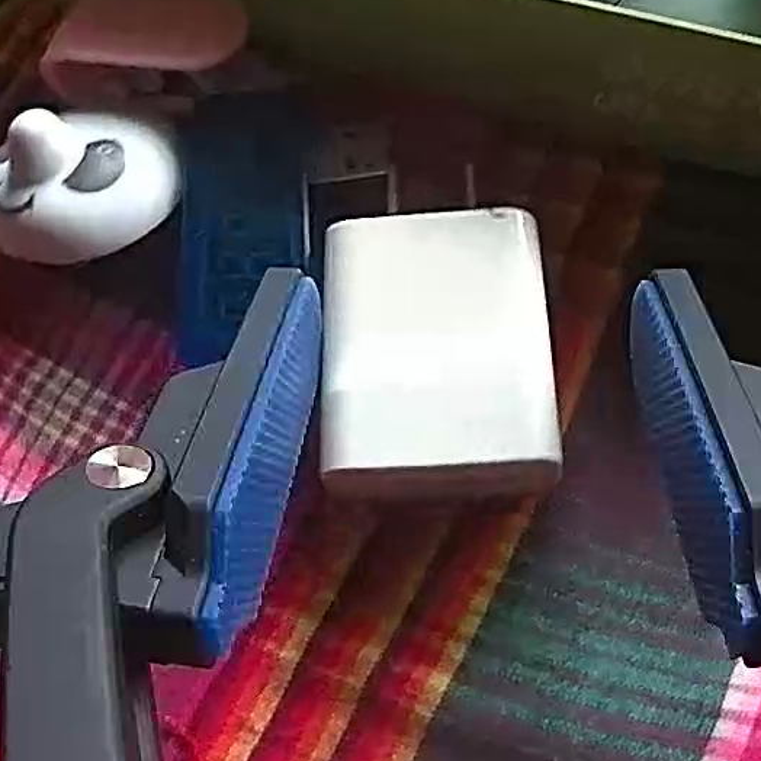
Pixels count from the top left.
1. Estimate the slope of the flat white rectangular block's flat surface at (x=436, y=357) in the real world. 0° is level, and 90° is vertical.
2 deg.
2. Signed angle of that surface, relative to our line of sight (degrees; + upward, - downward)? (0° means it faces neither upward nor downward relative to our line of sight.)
23
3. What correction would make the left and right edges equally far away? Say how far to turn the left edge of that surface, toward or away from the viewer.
Turn it toward the viewer by 6 deg.
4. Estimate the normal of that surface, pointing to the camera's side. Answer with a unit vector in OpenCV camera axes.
[-0.14, -0.36, -0.92]
